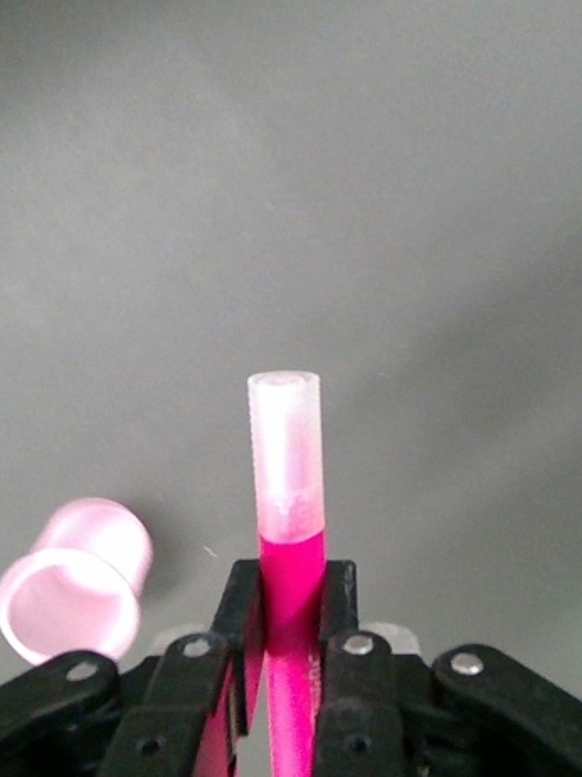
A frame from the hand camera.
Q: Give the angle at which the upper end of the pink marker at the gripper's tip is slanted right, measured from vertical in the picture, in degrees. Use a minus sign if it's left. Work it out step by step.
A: Ends: upper (286, 371); lower (298, 776)
Result: -2
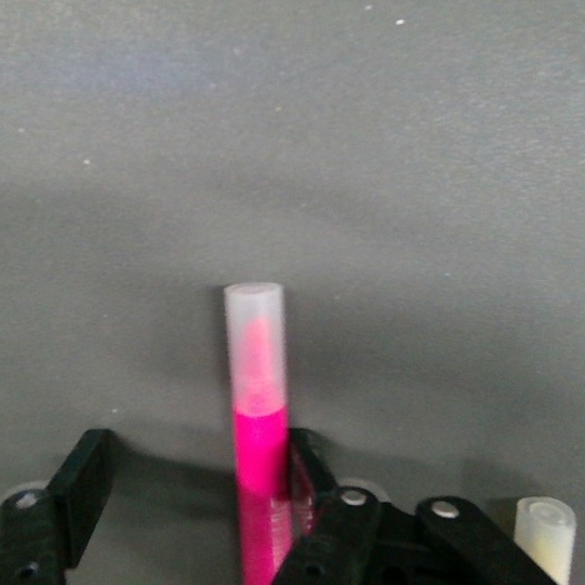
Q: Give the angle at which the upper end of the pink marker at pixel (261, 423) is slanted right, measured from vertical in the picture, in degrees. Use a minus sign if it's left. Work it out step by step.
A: Ends: upper (255, 283); lower (267, 584)
Result: -2
